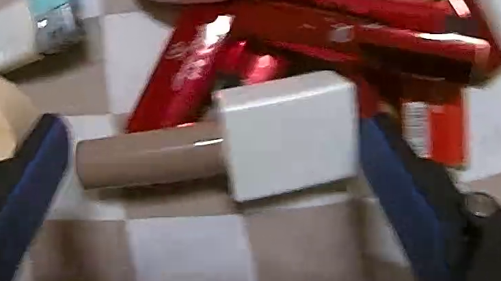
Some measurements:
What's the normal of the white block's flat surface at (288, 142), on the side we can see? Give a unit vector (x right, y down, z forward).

(0.11, 0.30, -0.95)

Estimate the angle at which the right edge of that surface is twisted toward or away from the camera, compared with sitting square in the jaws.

1° away from the camera

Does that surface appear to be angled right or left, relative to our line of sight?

right

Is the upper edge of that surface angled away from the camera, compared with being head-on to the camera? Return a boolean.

false

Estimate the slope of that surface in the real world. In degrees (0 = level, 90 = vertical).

21°

